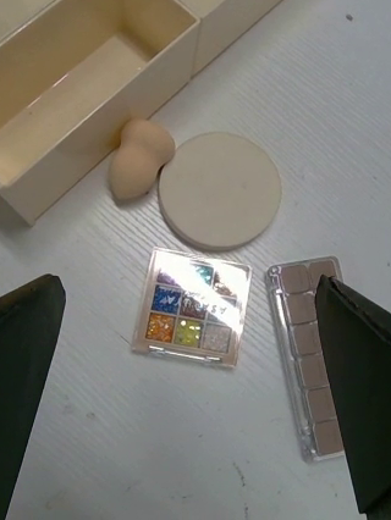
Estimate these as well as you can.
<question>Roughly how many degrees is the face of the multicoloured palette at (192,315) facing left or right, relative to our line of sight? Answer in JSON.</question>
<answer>{"direction": "right", "degrees": 4}</answer>
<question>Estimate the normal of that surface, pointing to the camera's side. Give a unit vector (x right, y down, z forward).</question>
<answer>(0.08, -0.21, -0.97)</answer>
